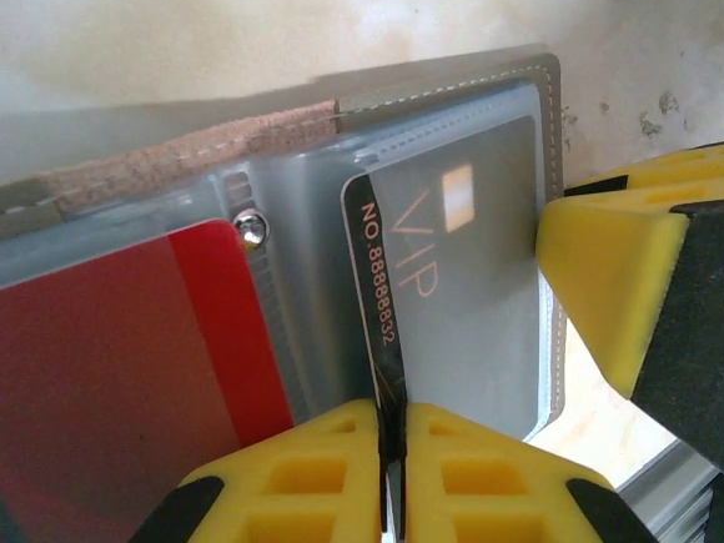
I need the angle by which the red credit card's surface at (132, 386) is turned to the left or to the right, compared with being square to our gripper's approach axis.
right by 32°
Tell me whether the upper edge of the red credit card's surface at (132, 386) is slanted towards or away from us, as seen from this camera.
towards
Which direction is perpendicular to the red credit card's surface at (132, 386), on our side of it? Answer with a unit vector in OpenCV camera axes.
[0.47, 0.27, -0.84]
